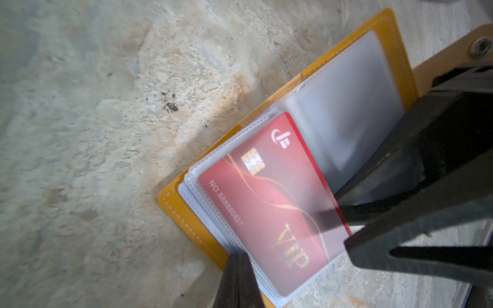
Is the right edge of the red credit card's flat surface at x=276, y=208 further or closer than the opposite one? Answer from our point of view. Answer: Further.
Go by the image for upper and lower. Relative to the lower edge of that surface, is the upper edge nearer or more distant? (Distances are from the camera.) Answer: Nearer.
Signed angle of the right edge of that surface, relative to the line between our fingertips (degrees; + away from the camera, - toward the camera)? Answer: 9
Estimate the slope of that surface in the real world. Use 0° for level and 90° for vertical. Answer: 19 degrees.
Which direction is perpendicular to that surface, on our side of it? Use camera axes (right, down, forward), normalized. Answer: (0.22, 0.08, -0.97)
